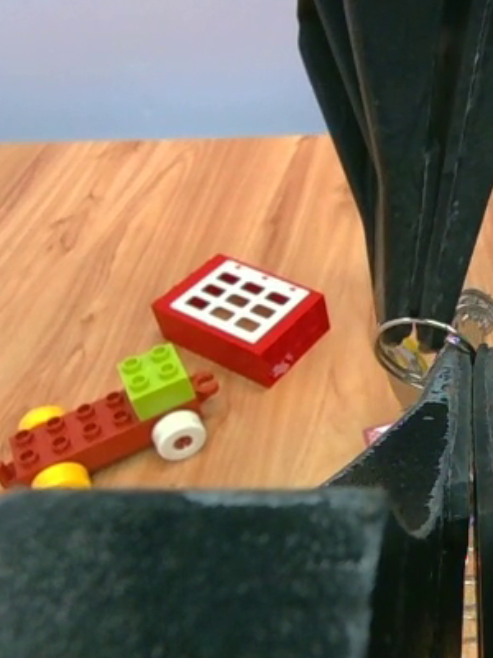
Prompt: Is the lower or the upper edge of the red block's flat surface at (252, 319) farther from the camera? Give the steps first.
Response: Normal (right, down, forward): [-0.23, -0.71, -0.67]
Result: The upper edge.

